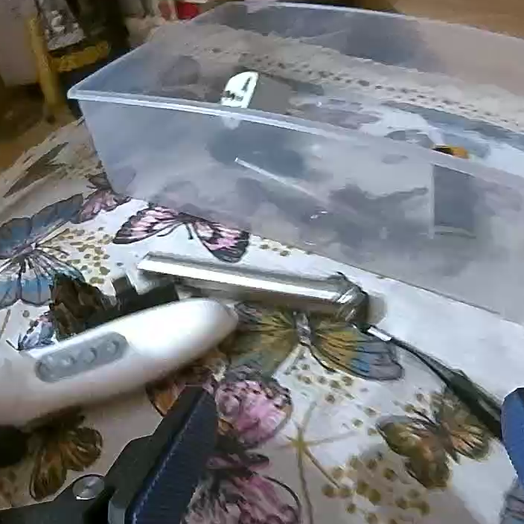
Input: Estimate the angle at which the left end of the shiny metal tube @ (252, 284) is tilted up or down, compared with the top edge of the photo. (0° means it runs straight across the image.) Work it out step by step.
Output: Ends: left (138, 263); right (367, 304)
Result: up by 10 degrees
